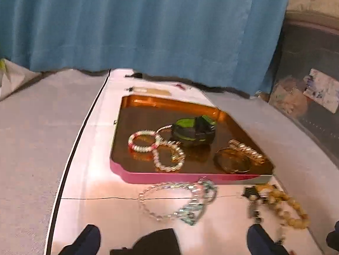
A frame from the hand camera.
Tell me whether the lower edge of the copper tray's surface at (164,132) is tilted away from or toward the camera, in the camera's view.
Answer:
toward
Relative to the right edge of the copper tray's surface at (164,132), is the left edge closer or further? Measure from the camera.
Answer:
closer
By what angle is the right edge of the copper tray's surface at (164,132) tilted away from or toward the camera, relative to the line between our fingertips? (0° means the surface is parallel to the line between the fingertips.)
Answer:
away by 11 degrees
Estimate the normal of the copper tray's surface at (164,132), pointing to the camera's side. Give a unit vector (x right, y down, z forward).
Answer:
(0.20, -0.87, -0.44)
